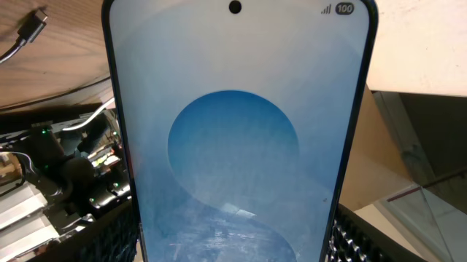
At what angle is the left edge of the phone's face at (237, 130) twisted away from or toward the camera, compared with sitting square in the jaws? 2 degrees away from the camera
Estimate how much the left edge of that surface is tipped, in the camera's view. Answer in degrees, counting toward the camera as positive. -2
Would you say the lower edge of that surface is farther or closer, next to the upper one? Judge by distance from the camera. farther
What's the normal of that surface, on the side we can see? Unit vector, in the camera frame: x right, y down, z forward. (-0.05, 0.35, -0.94)
